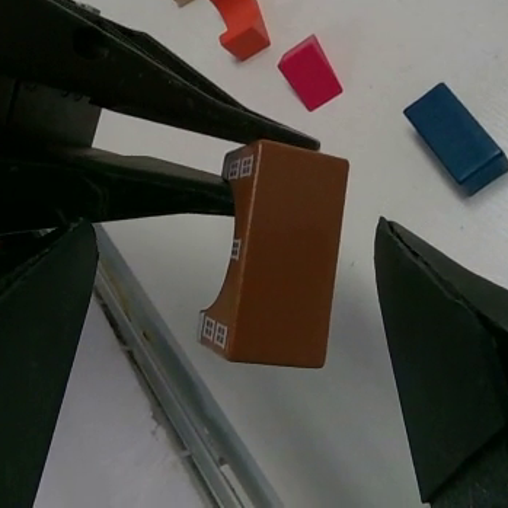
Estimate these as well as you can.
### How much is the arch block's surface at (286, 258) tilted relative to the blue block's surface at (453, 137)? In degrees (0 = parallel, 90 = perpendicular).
53°

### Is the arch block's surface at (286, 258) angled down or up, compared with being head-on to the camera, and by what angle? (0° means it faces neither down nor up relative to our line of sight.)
3° down

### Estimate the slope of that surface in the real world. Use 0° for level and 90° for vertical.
53°

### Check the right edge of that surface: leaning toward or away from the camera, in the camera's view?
Away from the camera

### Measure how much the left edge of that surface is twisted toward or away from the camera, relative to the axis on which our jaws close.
21° toward the camera

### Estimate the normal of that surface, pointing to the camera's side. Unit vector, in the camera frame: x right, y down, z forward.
x=0.35, y=0.03, z=-0.94

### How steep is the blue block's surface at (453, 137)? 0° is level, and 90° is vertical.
0°

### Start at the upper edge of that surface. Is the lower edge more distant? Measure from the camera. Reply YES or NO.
NO

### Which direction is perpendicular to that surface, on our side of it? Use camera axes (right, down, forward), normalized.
x=-0.51, y=-0.16, z=-0.85

